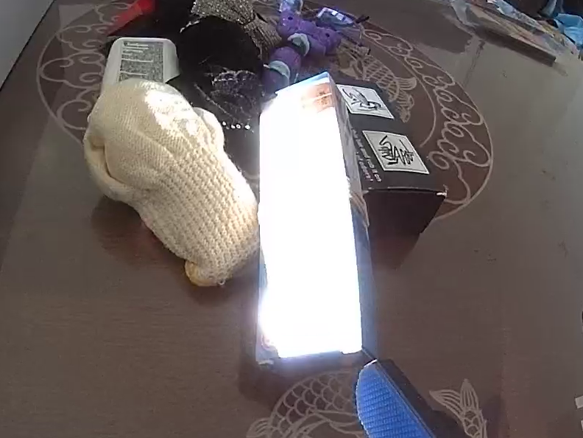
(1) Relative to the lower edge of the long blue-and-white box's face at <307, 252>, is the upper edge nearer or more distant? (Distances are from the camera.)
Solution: More distant.
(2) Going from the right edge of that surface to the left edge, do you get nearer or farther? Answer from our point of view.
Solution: Farther.
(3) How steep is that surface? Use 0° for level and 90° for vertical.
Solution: 43°.
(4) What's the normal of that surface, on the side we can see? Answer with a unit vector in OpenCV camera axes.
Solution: (-0.45, -0.48, -0.75)
